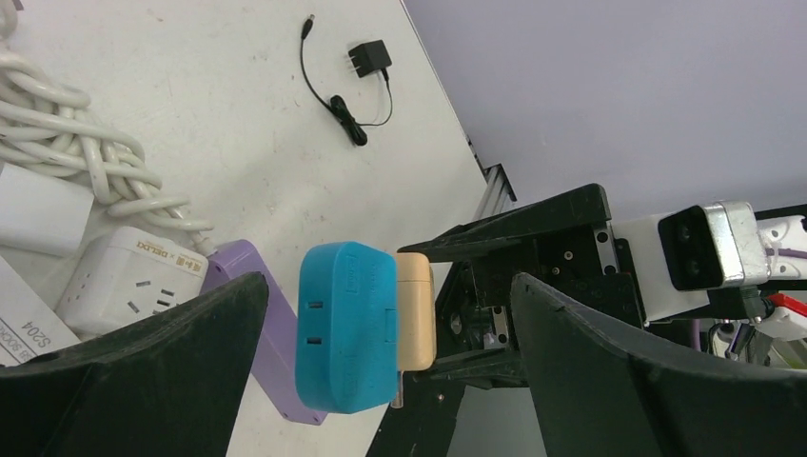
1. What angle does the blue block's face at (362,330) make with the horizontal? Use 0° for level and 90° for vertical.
6°.
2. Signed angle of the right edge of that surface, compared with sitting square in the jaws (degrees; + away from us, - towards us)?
59
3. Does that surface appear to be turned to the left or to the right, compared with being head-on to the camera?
Right.
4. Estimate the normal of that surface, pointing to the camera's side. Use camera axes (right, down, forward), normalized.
[0.86, -0.12, -0.50]
